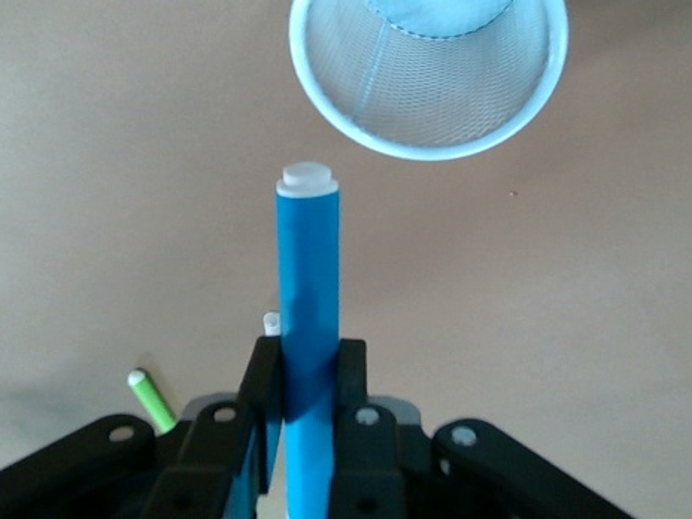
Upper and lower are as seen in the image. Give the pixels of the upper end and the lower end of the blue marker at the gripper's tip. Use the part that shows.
(312, 163) and (308, 518)
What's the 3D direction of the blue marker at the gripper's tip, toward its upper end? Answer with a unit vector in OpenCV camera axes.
x=0.02, y=-0.93, z=-0.36
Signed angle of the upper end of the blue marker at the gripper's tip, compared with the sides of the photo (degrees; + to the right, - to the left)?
1
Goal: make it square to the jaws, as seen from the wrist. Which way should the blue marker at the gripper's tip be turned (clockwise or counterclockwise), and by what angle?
Turn it 2 degrees CCW.
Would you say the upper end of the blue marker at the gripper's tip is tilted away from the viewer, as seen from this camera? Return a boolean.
False
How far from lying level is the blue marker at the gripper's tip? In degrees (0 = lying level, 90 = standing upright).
27 degrees.
